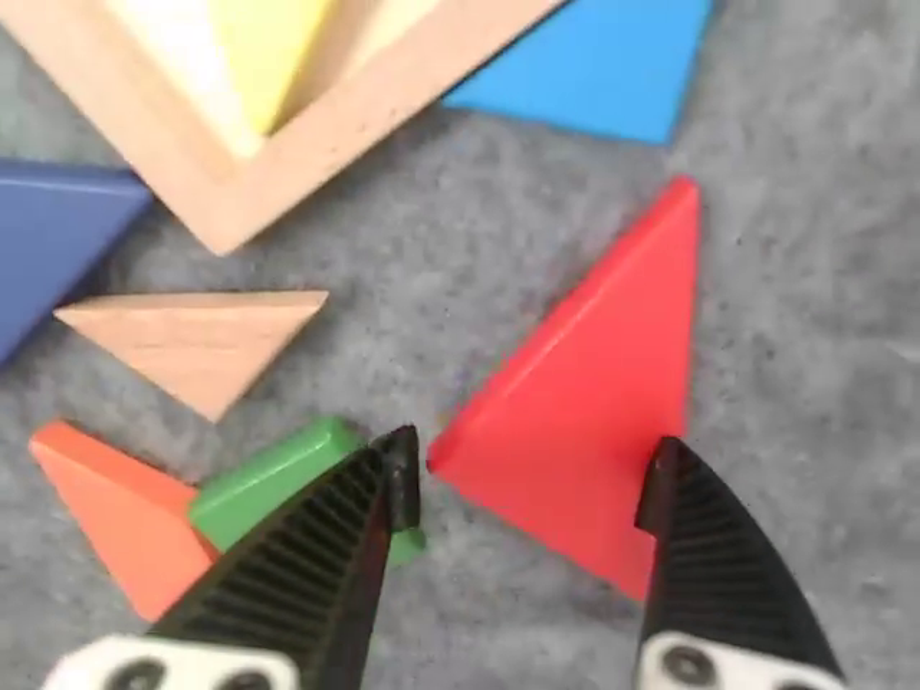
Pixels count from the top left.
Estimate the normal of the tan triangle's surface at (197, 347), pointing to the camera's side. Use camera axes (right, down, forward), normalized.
(-0.09, 0.46, -0.88)
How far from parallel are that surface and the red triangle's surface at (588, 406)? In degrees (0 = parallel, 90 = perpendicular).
9 degrees
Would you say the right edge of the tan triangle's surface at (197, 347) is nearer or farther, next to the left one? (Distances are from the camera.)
Nearer
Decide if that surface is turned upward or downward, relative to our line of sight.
Down
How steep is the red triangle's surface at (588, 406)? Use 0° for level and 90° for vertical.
9 degrees
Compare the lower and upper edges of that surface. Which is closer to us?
Upper
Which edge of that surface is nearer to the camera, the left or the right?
Left
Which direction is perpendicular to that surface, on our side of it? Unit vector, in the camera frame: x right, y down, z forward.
(0.08, 0.47, -0.88)
